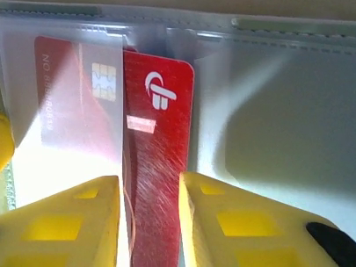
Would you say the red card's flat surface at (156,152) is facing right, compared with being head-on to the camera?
No.

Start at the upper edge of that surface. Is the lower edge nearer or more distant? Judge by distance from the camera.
More distant.

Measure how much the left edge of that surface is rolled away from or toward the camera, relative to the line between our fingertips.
Away by 27°.

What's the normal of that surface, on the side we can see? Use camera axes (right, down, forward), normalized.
(-0.38, 0.48, -0.79)

